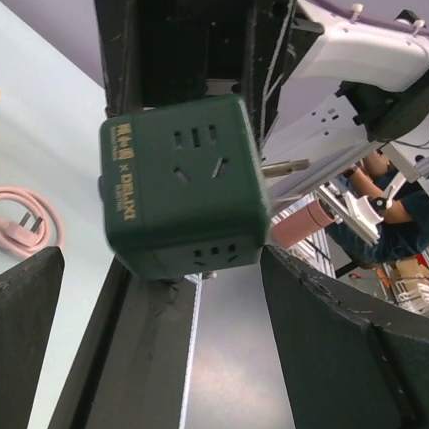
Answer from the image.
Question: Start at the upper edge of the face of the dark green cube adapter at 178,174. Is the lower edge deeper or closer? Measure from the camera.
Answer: Closer.

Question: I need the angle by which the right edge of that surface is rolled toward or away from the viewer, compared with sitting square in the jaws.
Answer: 6° toward.

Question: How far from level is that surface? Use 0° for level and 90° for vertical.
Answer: 51°.

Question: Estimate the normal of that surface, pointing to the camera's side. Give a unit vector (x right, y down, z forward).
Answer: (0.00, -0.36, -0.93)

